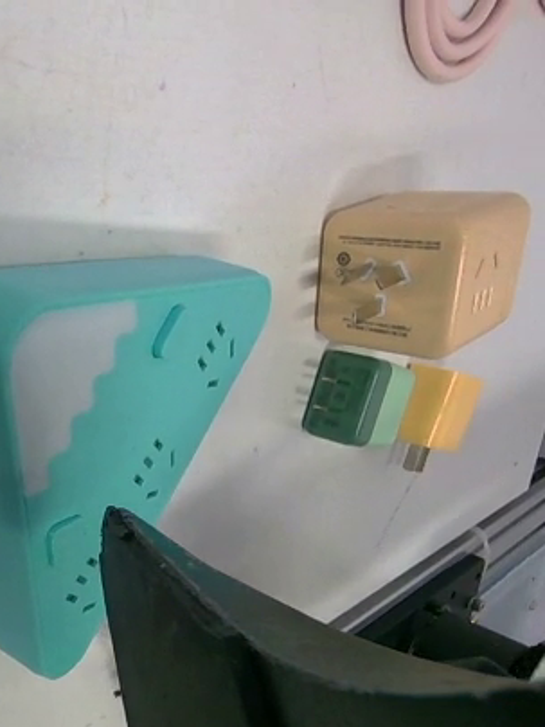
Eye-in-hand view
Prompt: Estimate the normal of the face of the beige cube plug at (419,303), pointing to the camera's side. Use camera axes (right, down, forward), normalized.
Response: x=-0.52, y=0.26, z=-0.81

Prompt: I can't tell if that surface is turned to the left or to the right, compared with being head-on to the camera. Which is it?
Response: left

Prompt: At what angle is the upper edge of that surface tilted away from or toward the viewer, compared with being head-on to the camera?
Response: 13 degrees toward

